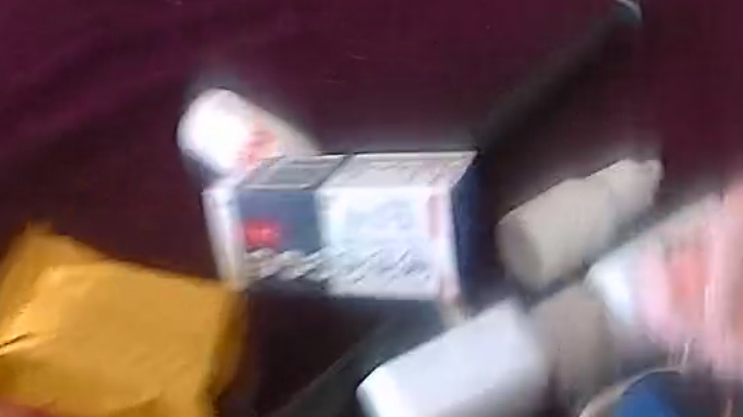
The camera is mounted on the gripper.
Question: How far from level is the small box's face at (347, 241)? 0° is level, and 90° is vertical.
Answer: 56 deg

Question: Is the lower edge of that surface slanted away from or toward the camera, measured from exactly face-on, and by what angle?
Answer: Away from the camera by 25 deg

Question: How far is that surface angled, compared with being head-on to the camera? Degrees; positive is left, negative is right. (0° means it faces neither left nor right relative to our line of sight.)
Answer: 16

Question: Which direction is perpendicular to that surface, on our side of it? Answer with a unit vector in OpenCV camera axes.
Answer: [-0.23, 0.38, -0.90]

